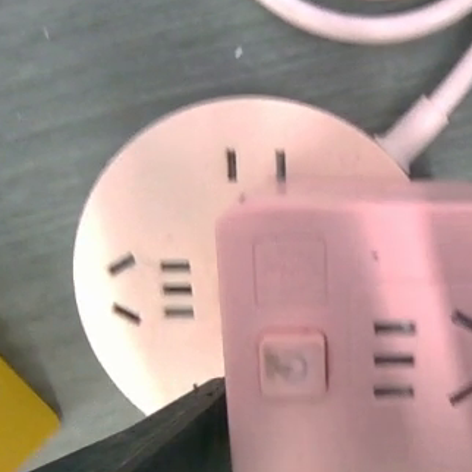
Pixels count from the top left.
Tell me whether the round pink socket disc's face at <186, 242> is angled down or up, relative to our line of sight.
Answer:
Down.
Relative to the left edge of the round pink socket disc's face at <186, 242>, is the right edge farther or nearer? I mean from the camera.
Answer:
Nearer.
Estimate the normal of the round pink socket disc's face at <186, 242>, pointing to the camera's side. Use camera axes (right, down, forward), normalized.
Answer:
x=-0.19, y=0.14, z=-0.97
